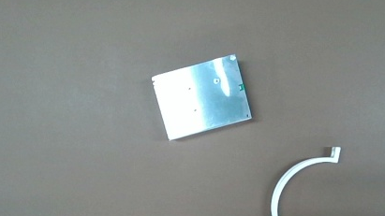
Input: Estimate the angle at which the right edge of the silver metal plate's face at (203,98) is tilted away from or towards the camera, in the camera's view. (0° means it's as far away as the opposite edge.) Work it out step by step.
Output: Normal (right, down, forward): (-0.09, -0.06, -0.99)
Result: towards by 3 degrees
